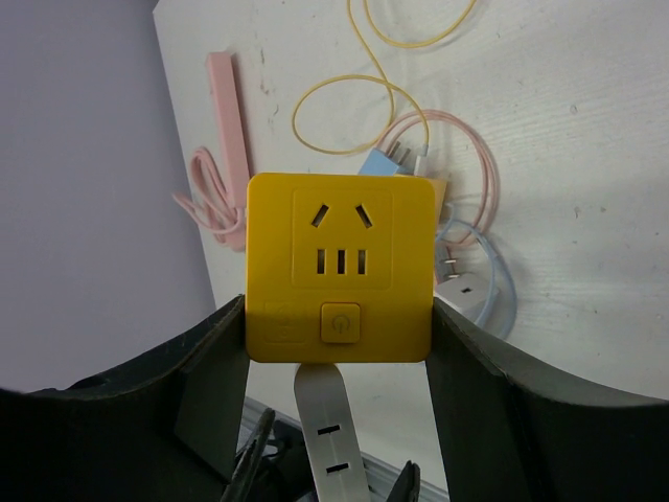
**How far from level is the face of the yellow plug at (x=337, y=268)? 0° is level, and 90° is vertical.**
55°.

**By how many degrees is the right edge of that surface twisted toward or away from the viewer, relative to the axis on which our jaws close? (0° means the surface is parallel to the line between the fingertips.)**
Away by 4°.

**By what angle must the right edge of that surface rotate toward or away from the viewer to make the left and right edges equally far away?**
Turn it toward the viewer by 3°.

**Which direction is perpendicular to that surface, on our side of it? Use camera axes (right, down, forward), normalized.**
x=0.05, y=-0.02, z=-1.00

